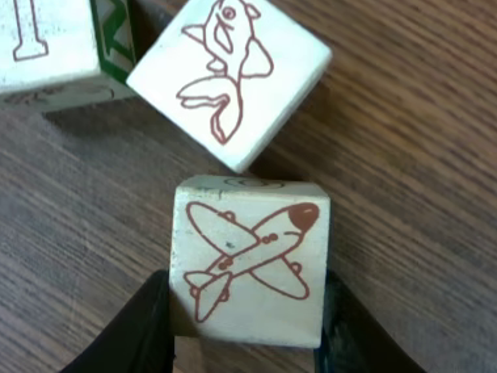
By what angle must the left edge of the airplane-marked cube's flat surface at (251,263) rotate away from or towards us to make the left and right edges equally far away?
turn it towards us by 2°
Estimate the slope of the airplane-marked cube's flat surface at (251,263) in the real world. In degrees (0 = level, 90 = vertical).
0°
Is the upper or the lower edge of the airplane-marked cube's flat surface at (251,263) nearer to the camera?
the upper edge
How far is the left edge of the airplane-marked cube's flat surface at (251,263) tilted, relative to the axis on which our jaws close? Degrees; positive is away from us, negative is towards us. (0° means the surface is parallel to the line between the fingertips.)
2
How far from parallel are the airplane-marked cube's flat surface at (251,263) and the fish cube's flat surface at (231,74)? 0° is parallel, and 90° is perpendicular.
1°
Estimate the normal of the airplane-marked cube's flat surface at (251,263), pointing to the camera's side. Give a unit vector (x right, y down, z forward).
x=-0.04, y=0.08, z=-1.00
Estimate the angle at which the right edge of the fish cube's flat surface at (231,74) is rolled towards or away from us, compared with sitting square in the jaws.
towards us by 3°
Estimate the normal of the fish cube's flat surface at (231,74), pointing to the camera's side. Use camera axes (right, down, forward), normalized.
x=-0.05, y=0.07, z=-1.00
